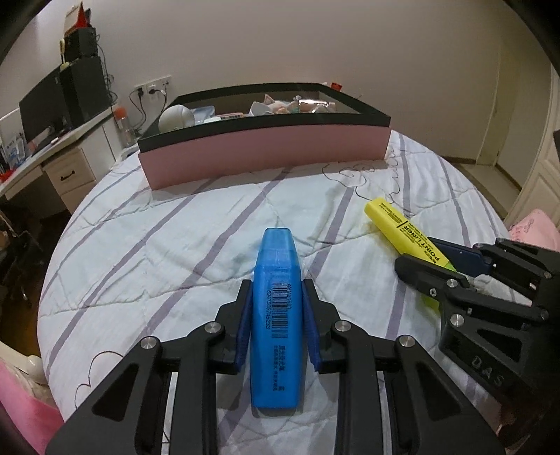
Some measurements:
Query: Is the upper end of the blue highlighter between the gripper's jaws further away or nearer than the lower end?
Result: Further away
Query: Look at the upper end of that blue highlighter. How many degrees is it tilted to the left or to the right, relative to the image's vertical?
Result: To the right by 2 deg
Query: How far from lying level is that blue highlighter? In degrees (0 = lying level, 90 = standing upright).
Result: 10 deg
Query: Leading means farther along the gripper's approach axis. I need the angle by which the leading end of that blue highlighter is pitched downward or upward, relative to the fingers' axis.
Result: Upward by 41 deg
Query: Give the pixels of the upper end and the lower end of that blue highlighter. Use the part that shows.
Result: 279,228 and 273,408
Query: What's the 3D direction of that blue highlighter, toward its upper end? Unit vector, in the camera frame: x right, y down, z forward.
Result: x=0.02, y=-0.82, z=0.57
